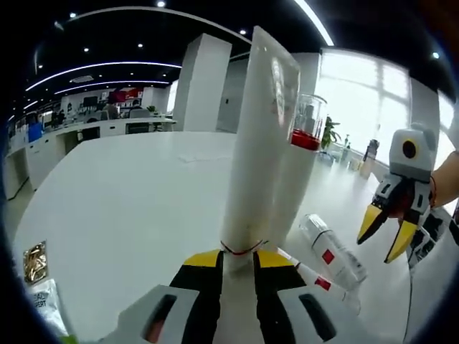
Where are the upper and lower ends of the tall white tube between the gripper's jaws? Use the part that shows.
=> (277, 29) and (234, 267)
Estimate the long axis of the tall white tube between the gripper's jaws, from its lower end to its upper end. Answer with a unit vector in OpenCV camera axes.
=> x=0.12, y=-0.92, z=-0.37
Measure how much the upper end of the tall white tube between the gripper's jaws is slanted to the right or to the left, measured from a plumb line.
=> 2° to the left
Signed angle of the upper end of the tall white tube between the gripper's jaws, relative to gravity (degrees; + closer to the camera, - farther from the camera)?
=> 1
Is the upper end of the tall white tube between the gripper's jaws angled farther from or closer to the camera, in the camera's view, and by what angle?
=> 23° closer to the camera
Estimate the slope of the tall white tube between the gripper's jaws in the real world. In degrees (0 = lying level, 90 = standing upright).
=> 88°
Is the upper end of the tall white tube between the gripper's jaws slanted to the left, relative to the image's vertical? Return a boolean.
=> false
